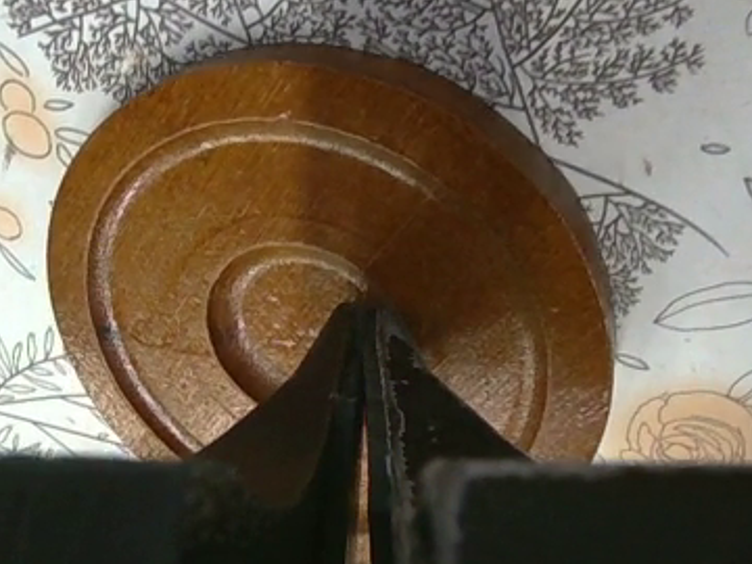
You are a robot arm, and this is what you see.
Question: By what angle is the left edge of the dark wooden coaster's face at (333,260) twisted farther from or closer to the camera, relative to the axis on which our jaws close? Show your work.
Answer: Normal (right, down, forward): (-0.28, 0.51, -0.82)
Line between the fingertips: (1.00, 0.00, 0.00)
Result: 16° farther

